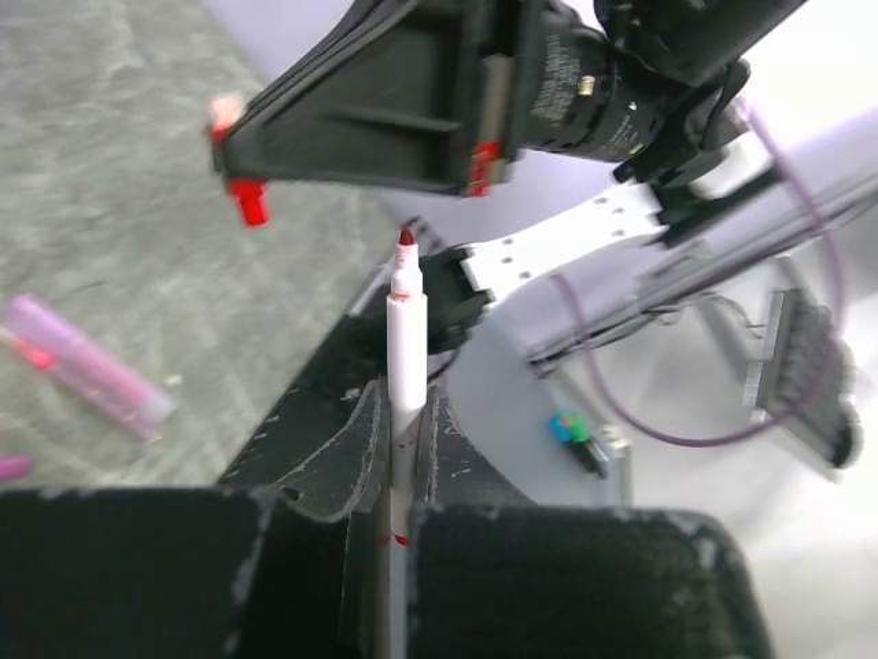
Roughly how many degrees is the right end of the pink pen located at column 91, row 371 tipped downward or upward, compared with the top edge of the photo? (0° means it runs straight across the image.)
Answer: 36 degrees down
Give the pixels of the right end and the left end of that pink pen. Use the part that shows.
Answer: column 167, row 427 and column 4, row 307
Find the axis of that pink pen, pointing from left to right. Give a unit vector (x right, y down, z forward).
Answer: (0.66, 0.67, 0.34)
